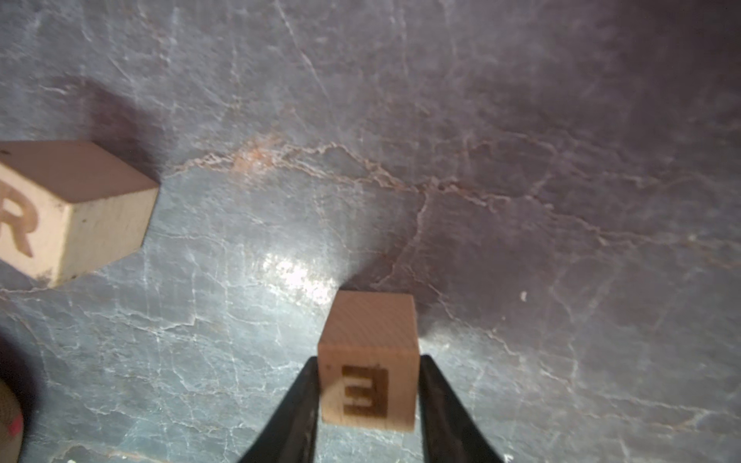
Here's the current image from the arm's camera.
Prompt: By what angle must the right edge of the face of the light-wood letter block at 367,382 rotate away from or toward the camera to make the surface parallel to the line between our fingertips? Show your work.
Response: Normal (right, down, forward): [-0.06, 0.27, -0.96]
Line between the fingertips: [1.00, 0.01, 0.01]
Result: turn it away from the camera by 4°

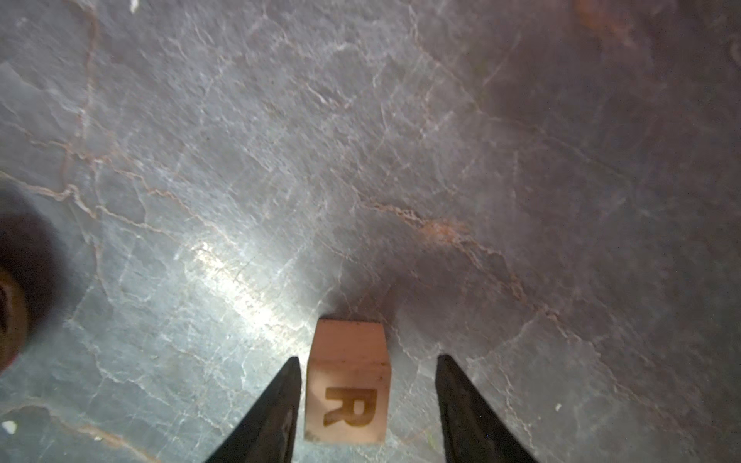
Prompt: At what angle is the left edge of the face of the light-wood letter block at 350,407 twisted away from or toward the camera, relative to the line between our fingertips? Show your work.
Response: Normal (right, down, forward): [0.09, 0.19, -0.98]
Line between the fingertips: [1.00, 0.01, 0.01]
Result: toward by 4°

